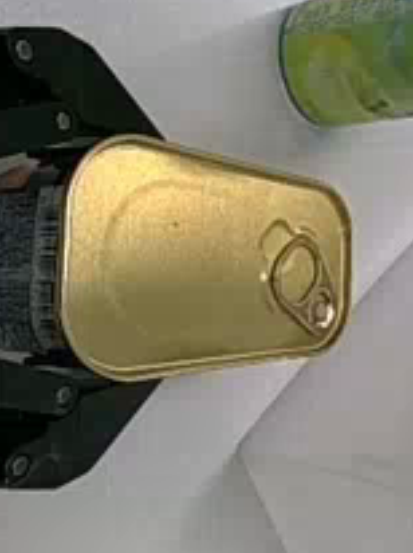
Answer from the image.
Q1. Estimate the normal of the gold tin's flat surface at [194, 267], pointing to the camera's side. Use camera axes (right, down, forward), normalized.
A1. [0.59, 0.00, -0.80]

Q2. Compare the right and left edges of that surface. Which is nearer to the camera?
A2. Left.

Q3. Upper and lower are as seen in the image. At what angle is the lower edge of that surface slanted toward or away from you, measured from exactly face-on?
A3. Toward by 1°.

